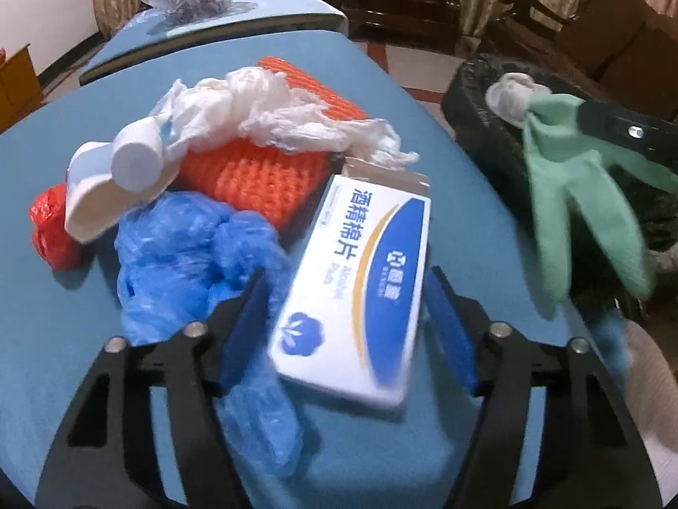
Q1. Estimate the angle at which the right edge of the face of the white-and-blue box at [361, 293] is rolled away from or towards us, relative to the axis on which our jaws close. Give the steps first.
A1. Normal (right, down, forward): (0.07, -0.48, -0.88)
Line between the fingertips: (1.00, 0.01, -0.02)
Result: 5° away

